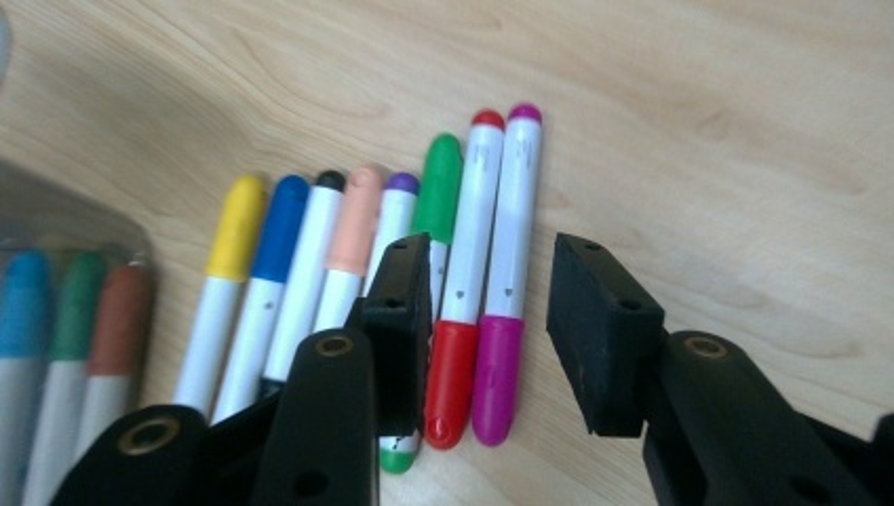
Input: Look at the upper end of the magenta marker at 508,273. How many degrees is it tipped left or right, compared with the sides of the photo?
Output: Right by 6 deg.
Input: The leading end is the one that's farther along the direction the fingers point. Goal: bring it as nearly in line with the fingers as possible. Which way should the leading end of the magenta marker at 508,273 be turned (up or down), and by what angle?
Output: Turn it down by 61 deg.
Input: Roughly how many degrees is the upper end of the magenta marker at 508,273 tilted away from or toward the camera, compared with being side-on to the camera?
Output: Away by 10 deg.
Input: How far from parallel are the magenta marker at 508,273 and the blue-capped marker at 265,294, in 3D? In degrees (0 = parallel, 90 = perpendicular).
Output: 6 deg.
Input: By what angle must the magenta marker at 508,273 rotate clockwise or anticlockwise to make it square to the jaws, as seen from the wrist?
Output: Turn it anticlockwise by 8 deg.
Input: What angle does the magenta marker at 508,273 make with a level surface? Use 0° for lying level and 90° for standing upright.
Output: 0 deg.
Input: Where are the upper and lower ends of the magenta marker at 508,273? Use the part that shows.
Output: 525,104 and 490,446
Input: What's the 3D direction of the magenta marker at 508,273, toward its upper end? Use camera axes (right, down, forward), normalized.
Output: (0.12, -0.98, 0.18)
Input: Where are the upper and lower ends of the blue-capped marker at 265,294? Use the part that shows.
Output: 297,176 and 229,422
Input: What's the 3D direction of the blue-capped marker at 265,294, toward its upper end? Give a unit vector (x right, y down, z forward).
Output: (0.22, -0.97, 0.14)
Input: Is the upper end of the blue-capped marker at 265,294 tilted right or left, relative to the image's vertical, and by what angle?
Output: Right by 16 deg.
